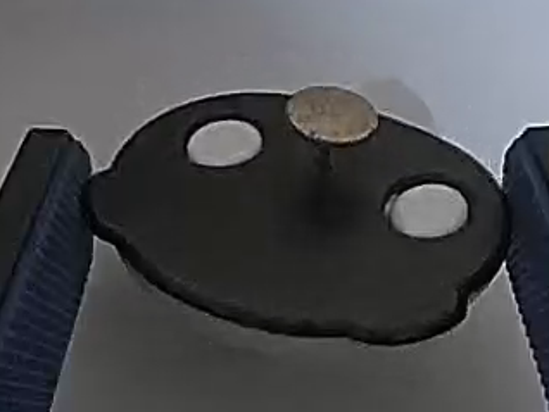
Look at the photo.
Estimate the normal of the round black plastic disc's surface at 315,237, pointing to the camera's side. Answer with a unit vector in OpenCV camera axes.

x=0.00, y=-0.43, z=-0.90

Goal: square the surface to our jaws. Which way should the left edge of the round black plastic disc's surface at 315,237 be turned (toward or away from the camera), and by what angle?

0 degrees

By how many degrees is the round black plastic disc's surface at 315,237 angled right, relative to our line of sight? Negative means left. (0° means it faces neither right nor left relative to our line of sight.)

2

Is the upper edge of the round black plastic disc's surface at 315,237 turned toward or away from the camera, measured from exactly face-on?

away from the camera

